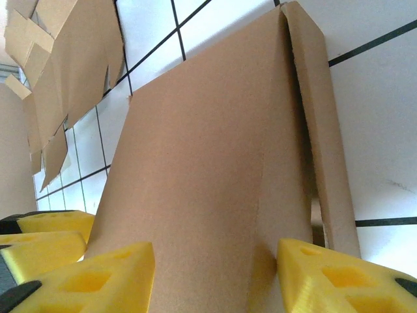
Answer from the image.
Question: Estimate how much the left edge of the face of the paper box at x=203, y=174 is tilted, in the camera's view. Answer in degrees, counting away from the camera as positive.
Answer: 47

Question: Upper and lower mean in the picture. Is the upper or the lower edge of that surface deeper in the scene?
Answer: Upper

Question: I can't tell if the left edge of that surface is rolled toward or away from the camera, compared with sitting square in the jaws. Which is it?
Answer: Away

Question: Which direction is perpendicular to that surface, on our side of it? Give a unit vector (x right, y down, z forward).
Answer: x=-0.68, y=-0.33, z=-0.65

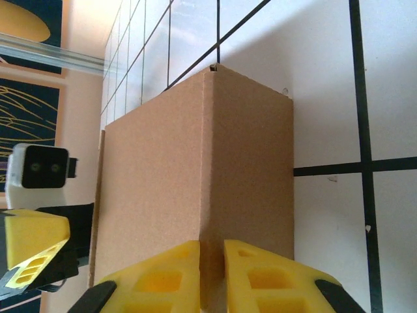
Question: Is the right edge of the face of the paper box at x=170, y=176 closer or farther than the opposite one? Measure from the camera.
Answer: Closer

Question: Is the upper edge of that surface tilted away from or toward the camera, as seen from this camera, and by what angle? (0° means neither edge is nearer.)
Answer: 5 deg away

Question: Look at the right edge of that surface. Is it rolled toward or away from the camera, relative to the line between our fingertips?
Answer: Toward

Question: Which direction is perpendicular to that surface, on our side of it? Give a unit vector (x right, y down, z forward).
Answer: x=-0.80, y=-0.09, z=-0.59

